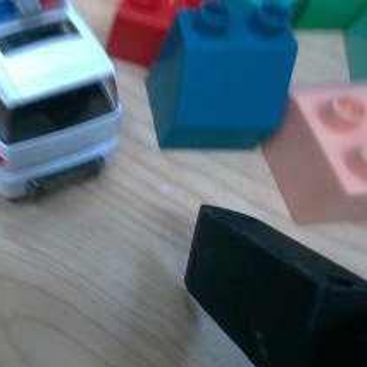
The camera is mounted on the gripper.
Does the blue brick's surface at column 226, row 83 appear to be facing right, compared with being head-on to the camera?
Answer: Yep.
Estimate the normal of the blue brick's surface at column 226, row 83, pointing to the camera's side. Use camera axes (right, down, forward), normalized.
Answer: x=0.39, y=0.26, z=-0.88
